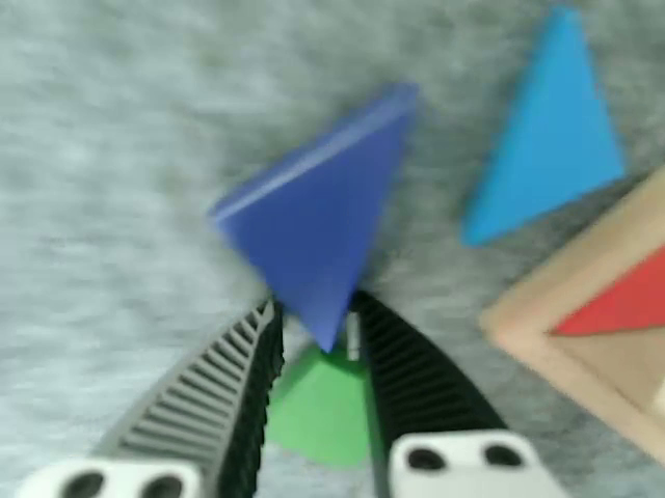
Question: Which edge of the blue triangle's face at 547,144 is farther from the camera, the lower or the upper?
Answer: The lower edge

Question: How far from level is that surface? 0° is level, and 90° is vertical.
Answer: 5 deg

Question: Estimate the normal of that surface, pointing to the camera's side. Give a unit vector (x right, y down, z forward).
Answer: [-0.02, 0.48, -0.88]

